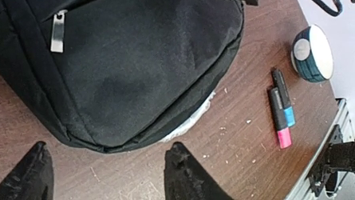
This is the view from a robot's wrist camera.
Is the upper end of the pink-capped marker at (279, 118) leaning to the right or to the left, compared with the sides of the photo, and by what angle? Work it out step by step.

Ends: upper (272, 88); lower (286, 148)
Result: 13 degrees to the left.

